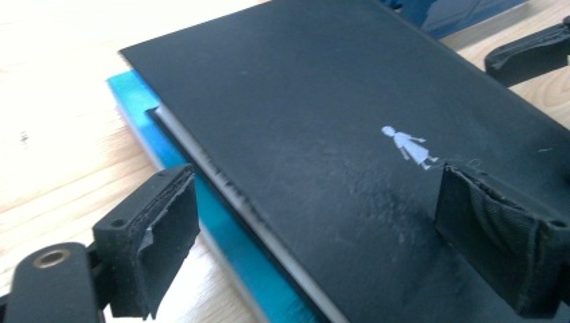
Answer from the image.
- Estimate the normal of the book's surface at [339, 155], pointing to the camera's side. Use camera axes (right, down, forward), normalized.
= (0.14, -0.50, -0.85)
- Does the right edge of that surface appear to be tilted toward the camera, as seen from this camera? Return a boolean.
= False
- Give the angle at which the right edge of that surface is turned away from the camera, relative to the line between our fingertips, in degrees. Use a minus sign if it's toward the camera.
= 8
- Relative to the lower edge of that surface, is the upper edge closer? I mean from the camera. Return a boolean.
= False
